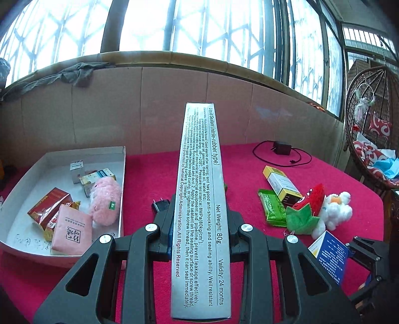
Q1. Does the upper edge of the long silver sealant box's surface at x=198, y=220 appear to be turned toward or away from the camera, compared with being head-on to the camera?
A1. away

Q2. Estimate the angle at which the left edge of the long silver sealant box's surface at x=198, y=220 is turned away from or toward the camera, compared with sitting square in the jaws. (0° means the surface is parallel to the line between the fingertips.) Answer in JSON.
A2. {"direction": "away", "degrees": 3}

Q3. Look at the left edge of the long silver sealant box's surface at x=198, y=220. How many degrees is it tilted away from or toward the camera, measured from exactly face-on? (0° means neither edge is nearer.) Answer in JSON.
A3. {"direction": "away", "degrees": 2}

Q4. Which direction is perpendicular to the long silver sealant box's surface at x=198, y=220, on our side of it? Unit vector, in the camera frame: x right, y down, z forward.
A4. x=-0.03, y=-0.63, z=-0.78

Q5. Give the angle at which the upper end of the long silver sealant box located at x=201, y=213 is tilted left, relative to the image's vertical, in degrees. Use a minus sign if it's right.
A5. 0

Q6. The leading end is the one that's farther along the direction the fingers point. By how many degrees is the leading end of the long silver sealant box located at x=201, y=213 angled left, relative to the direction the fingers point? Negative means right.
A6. 0

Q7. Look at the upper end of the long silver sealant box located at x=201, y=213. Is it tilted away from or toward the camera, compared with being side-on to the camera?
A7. away

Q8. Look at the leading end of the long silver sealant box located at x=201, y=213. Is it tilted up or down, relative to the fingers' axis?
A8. up

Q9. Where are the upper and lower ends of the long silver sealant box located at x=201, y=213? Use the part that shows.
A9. x=200, y=102 and x=201, y=321

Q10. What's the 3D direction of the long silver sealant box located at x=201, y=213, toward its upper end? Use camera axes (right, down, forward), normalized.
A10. x=0.00, y=-0.77, z=0.63

